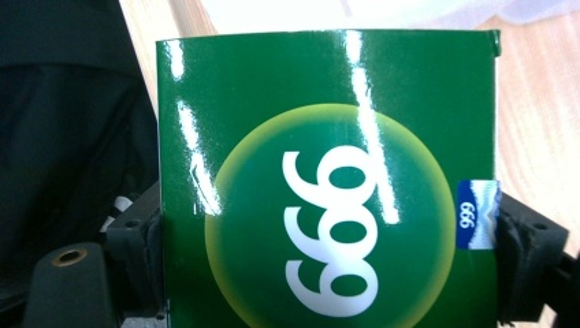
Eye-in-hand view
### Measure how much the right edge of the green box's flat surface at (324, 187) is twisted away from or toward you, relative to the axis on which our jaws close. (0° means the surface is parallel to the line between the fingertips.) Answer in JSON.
{"direction": "toward", "degrees": 1}

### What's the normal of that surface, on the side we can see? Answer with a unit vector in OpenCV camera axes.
x=-0.01, y=0.05, z=-1.00

